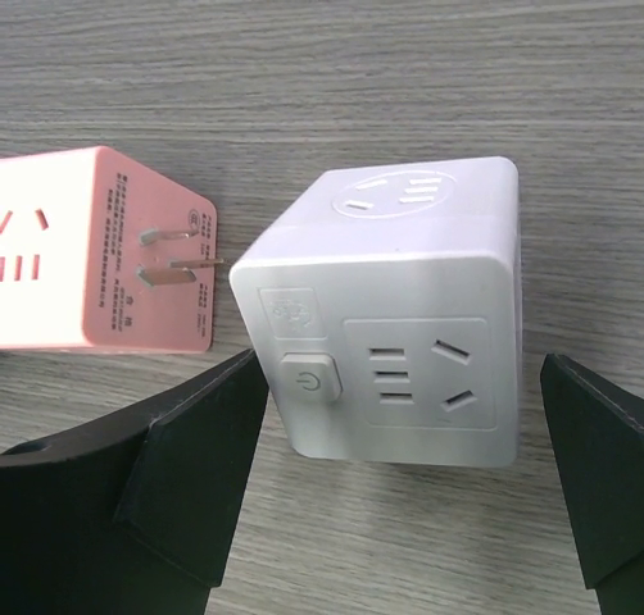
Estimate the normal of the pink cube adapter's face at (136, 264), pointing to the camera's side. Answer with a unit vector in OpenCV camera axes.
x=0.90, y=-0.03, z=-0.43

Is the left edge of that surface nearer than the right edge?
yes

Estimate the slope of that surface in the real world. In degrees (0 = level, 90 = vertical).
87°

